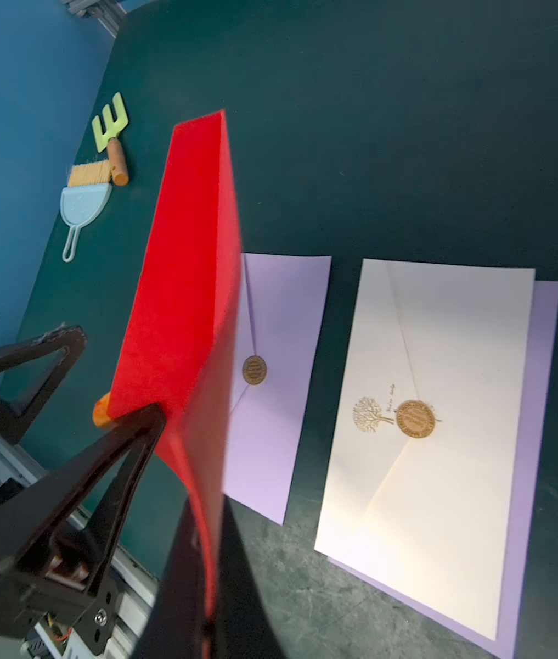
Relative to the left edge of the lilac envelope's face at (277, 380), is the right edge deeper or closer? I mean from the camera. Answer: Closer.
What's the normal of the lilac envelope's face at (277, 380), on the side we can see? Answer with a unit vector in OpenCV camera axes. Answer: [-0.37, -0.21, -0.91]
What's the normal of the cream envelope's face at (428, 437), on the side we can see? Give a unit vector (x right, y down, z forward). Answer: [-0.35, -0.21, -0.91]
